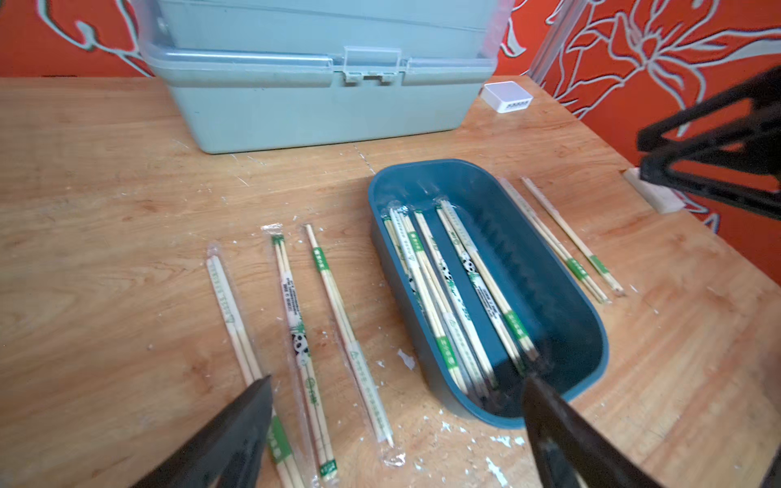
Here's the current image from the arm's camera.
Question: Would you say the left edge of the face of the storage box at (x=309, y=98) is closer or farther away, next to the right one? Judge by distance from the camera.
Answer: closer

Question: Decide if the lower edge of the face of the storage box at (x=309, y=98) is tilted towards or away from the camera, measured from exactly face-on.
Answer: away

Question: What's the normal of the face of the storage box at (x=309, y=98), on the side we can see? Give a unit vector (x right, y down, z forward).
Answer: x=0.37, y=0.87, z=-0.33

